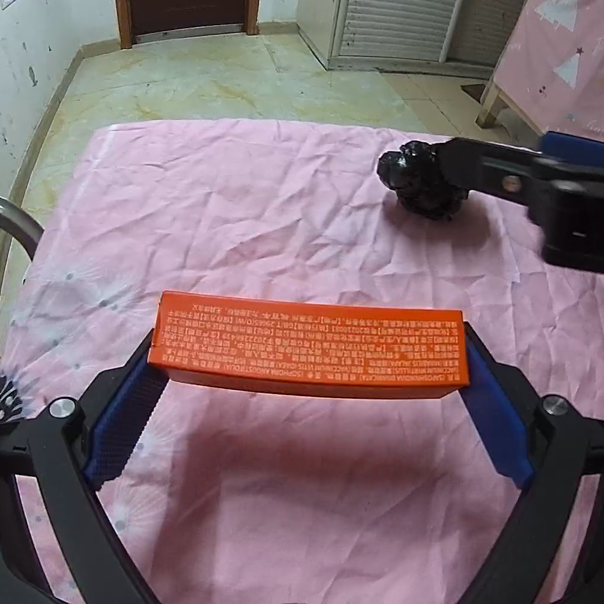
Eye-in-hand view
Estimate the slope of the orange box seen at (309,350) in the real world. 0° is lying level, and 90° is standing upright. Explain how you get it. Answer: Ends: right (469,352); left (151,333)
Axis, left to right (right, down, forward): x=1.00, y=0.06, z=-0.01
Up: x=0.11, y=-0.47, z=-0.87
Result: 5°
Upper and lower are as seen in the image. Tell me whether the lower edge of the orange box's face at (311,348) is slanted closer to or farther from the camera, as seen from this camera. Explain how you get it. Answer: Normal (right, down, forward): x=0.02, y=-0.38, z=-0.92
Result: closer to the camera
